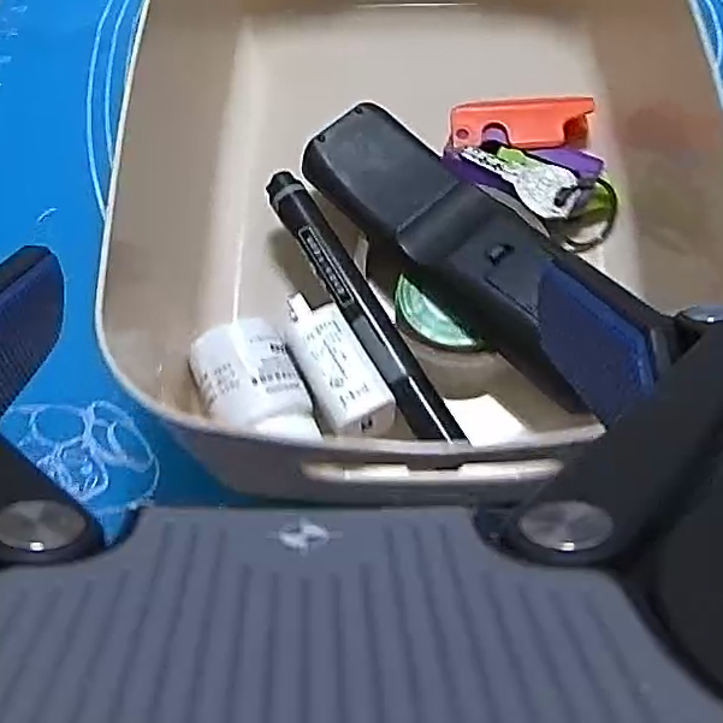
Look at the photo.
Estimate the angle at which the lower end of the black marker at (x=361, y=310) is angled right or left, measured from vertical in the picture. right by 32 degrees
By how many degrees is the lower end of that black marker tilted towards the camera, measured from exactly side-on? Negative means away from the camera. 20
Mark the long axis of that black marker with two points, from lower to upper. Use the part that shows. (x=447, y=444) and (x=276, y=173)
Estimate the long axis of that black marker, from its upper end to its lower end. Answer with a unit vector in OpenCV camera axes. (0.50, 0.82, -0.29)
